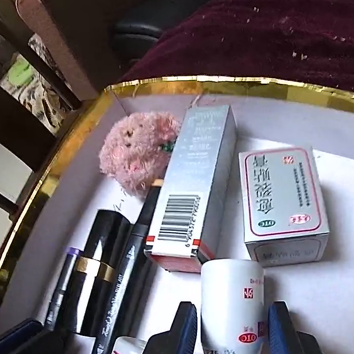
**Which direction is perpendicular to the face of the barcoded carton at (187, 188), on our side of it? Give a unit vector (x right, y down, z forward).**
x=-0.38, y=-0.55, z=-0.74

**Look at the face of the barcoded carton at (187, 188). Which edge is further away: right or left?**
The left edge.

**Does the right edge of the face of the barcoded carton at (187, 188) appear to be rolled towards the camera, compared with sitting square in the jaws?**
Yes.

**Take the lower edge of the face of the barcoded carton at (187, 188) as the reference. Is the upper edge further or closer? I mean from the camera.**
Further.

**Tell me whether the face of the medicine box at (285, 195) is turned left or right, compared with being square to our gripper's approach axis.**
Left.

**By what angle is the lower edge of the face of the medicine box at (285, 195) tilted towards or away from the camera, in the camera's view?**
29° towards the camera.

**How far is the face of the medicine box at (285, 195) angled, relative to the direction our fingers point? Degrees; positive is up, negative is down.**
36

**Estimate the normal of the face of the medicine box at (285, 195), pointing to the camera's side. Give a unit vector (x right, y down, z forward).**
x=-0.35, y=-0.54, z=-0.77

